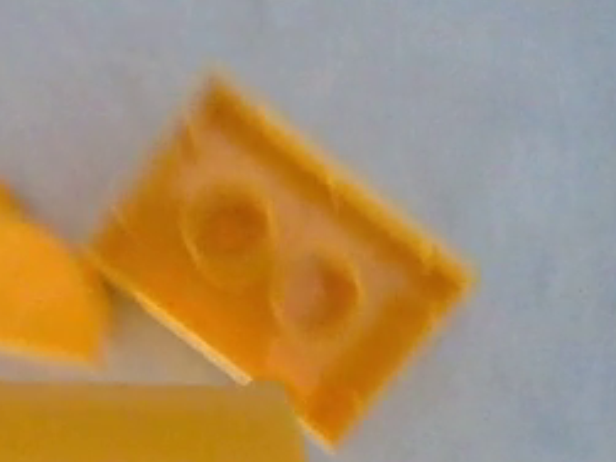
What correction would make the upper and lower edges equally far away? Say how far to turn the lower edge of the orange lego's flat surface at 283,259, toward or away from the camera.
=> turn it 3° away from the camera
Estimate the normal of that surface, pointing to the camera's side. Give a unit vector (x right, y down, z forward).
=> [0.15, -0.08, -0.98]
